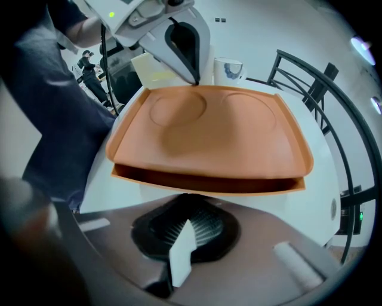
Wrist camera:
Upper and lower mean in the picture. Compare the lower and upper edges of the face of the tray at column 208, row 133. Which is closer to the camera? The lower edge.
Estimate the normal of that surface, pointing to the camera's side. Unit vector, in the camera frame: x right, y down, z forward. [-0.09, -0.40, -0.91]
